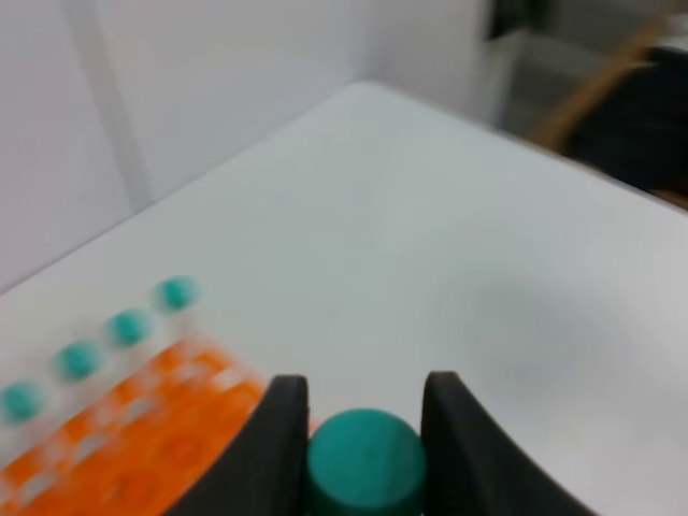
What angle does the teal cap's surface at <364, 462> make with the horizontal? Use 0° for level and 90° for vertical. 12°
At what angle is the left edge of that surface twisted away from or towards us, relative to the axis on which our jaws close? 5° towards us
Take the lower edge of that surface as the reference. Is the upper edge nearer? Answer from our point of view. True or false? false
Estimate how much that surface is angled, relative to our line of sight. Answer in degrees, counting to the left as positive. -7
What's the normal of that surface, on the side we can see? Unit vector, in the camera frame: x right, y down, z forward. x=0.07, y=-0.85, z=-0.53
